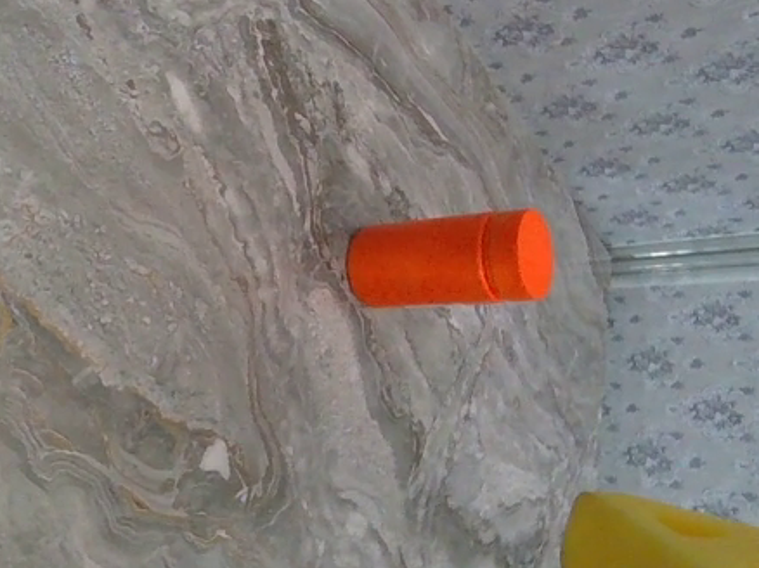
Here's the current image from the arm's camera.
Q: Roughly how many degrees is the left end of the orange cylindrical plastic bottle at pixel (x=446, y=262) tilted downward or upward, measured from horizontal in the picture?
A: Downward by 4 degrees.
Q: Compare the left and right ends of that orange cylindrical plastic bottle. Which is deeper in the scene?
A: The left end.
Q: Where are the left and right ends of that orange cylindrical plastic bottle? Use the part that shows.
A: (x=348, y=268) and (x=552, y=255)
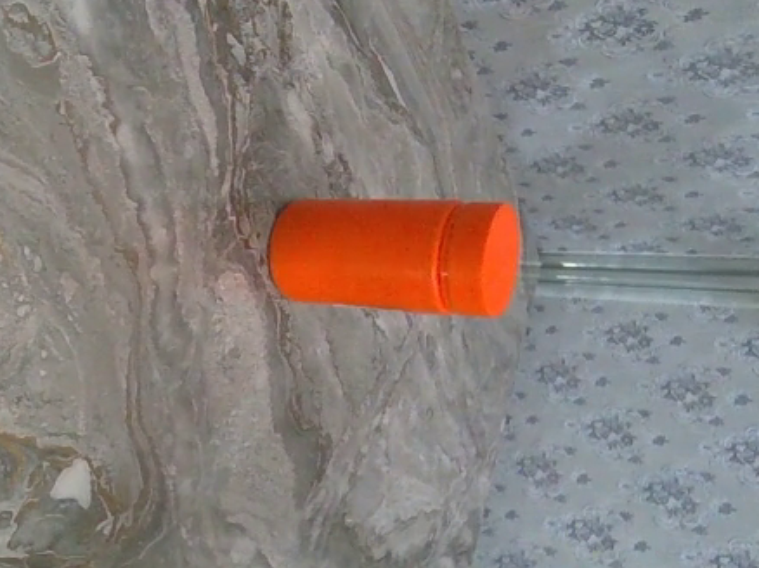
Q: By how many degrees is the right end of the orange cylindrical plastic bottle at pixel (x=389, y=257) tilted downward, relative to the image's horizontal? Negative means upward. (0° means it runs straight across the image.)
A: 3
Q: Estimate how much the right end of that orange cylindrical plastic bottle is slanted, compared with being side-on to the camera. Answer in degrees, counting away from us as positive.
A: -26
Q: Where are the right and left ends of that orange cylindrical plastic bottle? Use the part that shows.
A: (x=518, y=263) and (x=270, y=251)
